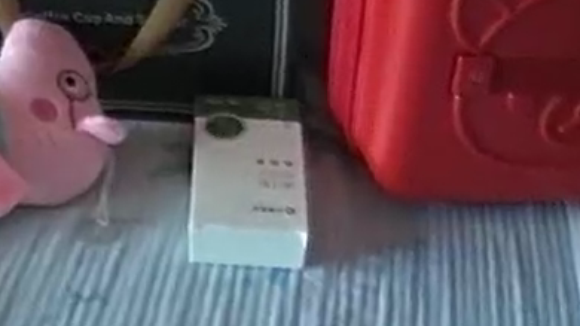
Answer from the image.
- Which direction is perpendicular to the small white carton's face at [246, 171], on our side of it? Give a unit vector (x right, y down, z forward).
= [0.08, -0.76, -0.64]
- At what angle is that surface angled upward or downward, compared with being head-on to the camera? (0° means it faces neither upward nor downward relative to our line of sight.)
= 49° up.
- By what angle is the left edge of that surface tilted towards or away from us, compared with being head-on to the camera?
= 4° towards.
